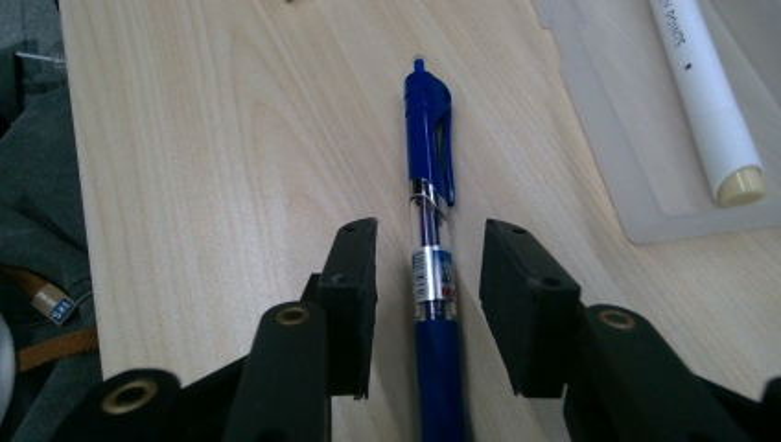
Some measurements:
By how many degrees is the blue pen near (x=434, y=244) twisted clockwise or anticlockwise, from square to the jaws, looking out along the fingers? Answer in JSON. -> {"direction": "none", "degrees": 0}
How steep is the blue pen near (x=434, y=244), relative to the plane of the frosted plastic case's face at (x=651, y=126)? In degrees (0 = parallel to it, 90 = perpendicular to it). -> 1 degree
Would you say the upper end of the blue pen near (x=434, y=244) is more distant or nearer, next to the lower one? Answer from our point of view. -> more distant
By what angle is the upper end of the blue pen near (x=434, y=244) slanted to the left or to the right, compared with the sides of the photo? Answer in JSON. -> {"direction": "left", "degrees": 2}
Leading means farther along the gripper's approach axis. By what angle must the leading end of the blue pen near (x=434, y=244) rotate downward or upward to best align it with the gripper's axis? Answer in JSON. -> {"turn": "down", "degrees": 47}
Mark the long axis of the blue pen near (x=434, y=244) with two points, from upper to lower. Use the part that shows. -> (x=425, y=58) and (x=442, y=441)
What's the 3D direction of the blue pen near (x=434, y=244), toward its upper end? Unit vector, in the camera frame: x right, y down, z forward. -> x=0.00, y=-0.91, z=0.42
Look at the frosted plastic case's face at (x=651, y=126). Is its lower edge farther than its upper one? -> no
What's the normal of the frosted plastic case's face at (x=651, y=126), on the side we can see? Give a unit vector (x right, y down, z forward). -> x=-0.06, y=-0.41, z=-0.91
